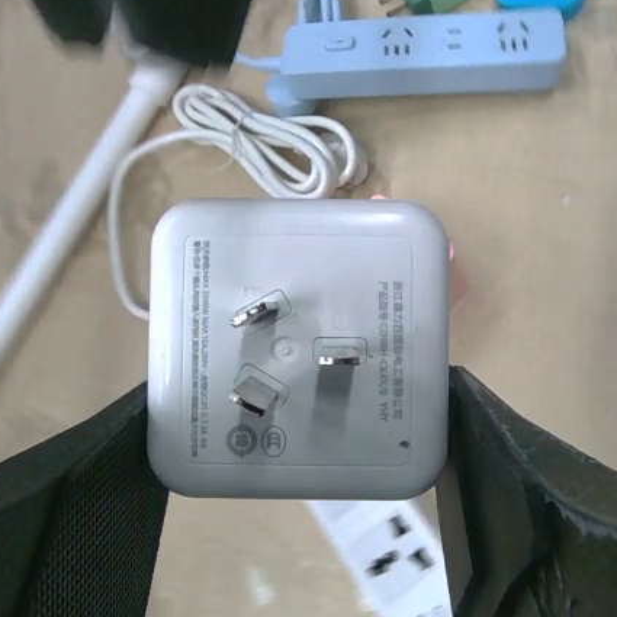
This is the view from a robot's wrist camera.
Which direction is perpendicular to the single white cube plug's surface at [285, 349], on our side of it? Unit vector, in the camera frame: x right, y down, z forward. x=-0.07, y=-0.05, z=-1.00
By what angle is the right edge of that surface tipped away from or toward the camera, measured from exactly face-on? Toward by 6 deg.
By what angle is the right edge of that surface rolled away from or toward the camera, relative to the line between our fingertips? Toward by 1 deg.
